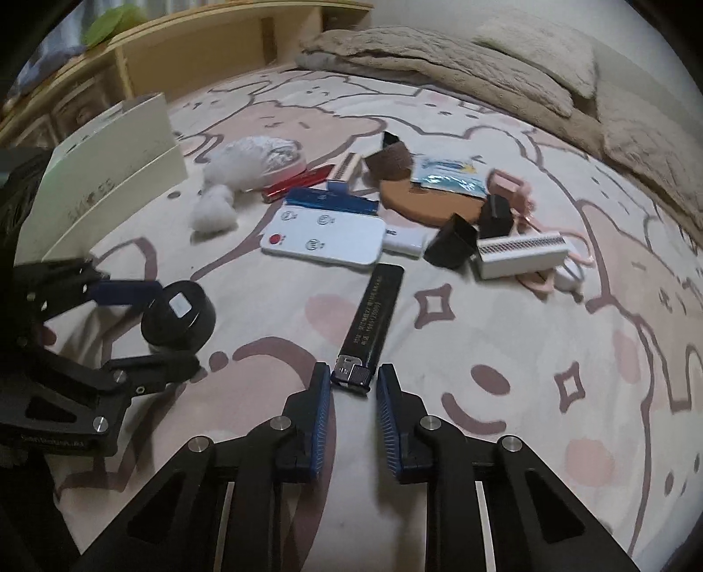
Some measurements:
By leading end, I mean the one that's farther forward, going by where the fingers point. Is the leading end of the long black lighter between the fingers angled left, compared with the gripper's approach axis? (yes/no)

No

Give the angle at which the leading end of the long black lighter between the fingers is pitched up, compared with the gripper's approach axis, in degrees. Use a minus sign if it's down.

39

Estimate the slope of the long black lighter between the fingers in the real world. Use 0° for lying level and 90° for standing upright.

1°

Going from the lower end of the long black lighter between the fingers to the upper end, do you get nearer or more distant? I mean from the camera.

More distant

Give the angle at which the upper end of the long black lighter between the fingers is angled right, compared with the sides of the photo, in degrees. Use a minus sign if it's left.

20

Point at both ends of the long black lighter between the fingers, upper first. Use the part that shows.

(392,263) and (346,388)

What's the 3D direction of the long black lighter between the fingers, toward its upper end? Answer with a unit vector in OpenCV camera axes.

(0.33, -0.73, 0.60)

